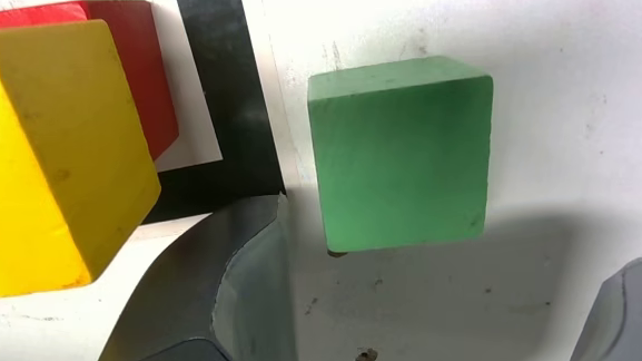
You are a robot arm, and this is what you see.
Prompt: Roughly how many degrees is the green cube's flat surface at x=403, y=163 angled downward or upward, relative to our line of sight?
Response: Downward by 17 deg

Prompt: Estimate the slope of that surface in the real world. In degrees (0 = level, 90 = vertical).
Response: 2 deg

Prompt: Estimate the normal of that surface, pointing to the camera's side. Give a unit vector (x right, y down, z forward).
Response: (0.02, 0.33, -0.95)

